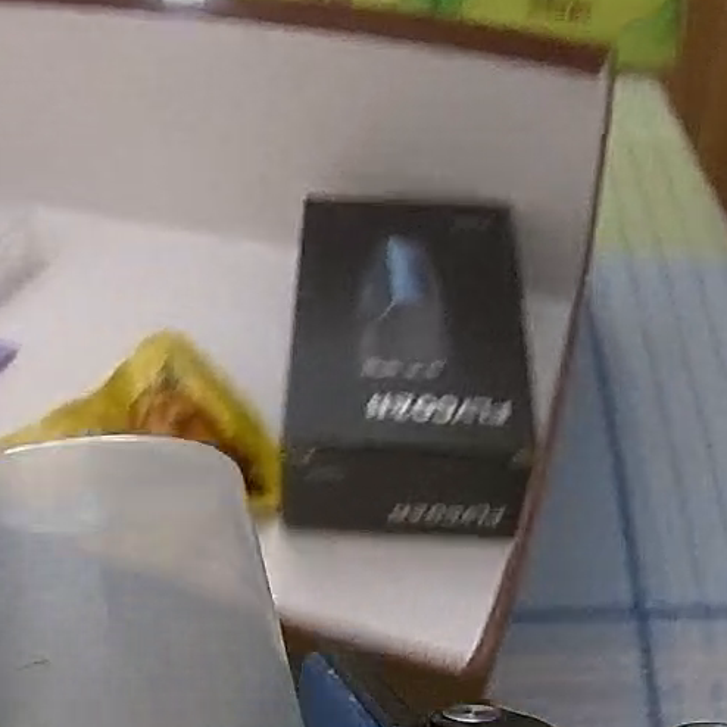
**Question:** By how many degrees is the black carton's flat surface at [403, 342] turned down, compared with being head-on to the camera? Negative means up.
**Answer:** -47

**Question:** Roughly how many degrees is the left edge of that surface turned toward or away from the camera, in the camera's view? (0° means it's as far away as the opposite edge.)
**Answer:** Toward the camera by 4°

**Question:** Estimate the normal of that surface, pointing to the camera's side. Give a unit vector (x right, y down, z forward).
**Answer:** (0.02, -0.72, -0.70)

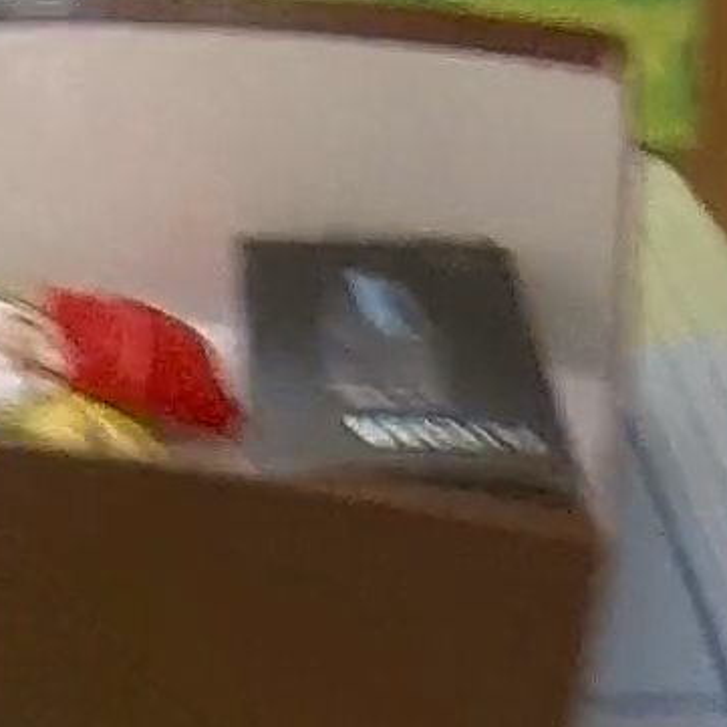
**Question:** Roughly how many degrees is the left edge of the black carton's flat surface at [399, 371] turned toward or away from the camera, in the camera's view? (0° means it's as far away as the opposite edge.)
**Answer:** Toward the camera by 6°

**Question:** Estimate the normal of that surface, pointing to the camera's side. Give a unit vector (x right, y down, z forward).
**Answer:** (0.03, -0.86, -0.51)

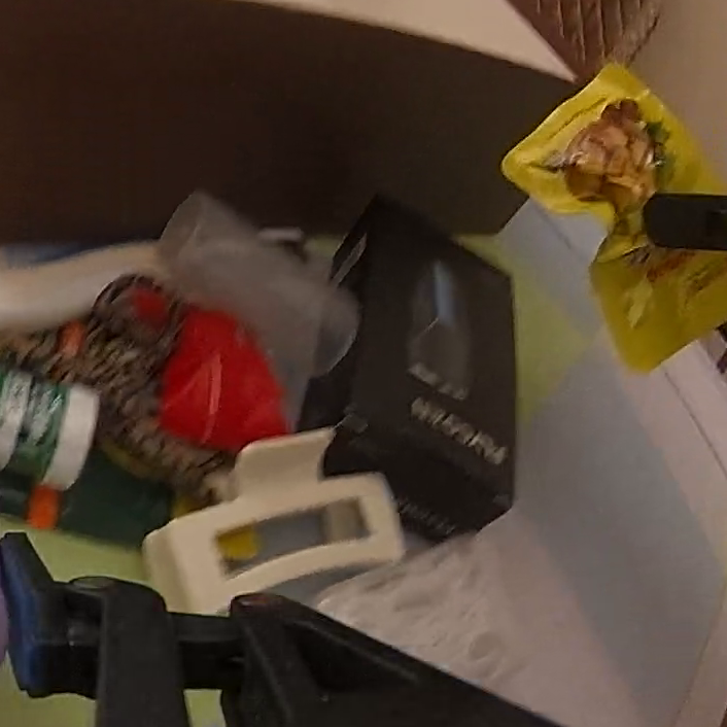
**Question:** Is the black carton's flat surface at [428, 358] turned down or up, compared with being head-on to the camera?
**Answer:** Up

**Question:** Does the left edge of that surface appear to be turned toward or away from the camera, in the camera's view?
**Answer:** Toward the camera

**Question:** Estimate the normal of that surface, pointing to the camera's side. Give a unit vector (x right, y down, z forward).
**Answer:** (0.52, -0.56, -0.65)

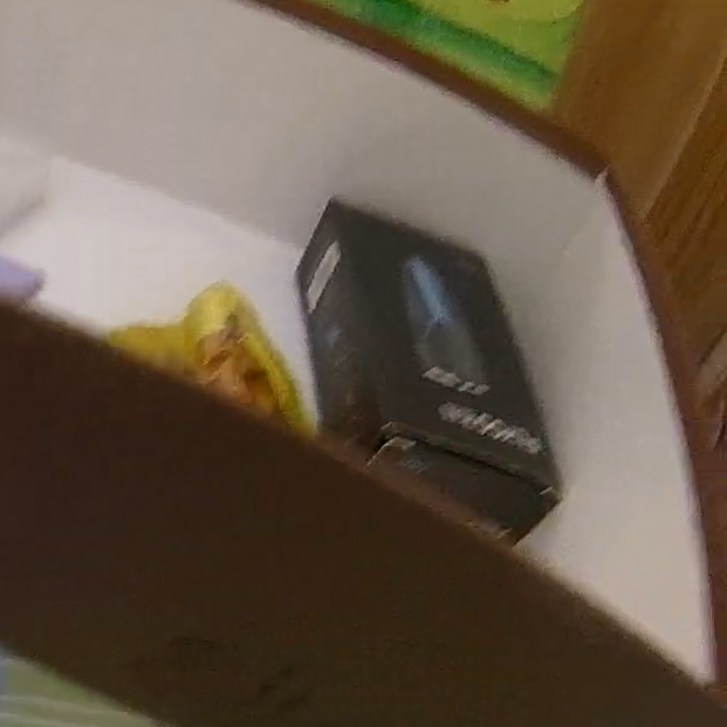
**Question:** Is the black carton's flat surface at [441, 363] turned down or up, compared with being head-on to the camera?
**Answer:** Up

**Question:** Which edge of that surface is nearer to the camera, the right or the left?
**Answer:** The left edge

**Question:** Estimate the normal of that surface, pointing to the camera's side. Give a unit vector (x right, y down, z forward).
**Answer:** (0.43, -0.69, -0.59)

